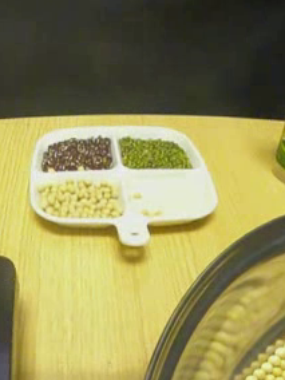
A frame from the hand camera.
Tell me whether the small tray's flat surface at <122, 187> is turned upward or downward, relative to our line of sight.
Up.
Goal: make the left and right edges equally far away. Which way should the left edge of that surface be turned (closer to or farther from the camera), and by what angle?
Turn it 4° farther from the camera.
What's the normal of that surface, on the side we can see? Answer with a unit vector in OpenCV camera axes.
x=0.08, y=-0.79, z=-0.61
